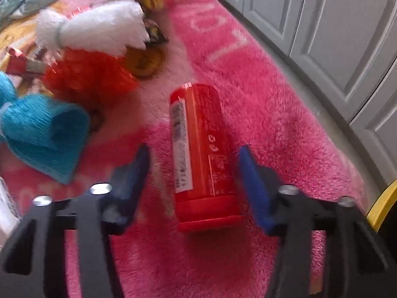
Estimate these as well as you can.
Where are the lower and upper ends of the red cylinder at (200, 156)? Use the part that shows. (210, 229) and (190, 83)
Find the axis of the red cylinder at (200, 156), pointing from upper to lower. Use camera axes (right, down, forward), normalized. (0.12, 0.92, -0.37)
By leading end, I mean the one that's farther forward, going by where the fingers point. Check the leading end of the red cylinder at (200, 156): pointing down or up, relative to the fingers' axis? up
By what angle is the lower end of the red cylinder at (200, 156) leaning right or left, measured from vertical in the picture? right by 8°
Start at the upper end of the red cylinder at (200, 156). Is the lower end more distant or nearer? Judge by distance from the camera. nearer
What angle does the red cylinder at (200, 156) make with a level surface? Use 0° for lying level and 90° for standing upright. 2°
